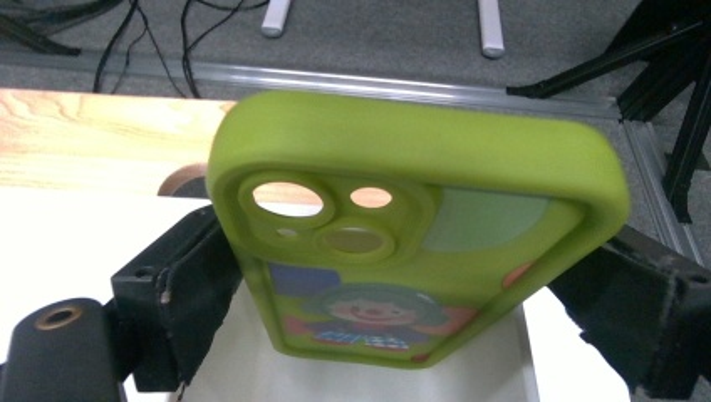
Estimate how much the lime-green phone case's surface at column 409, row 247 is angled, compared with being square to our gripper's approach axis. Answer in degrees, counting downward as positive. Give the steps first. Normal (right, down, forward): x=-0.10, y=0.79, z=-0.60
Fingers: x=-0.01, y=-0.30, z=0.95
Result: 36
